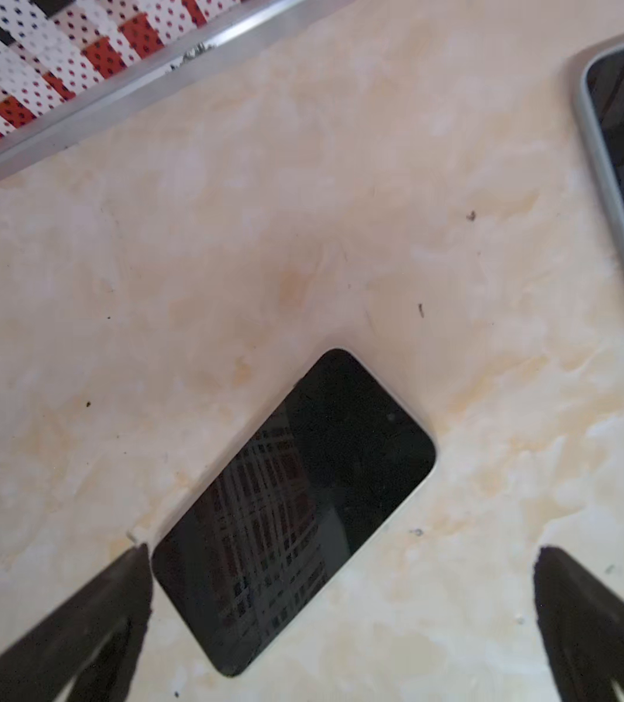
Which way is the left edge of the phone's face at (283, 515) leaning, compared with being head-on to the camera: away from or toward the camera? Away.
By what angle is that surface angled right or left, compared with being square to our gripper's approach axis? 17 deg left.
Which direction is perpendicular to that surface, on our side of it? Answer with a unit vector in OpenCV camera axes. x=-0.32, y=-0.08, z=-0.94
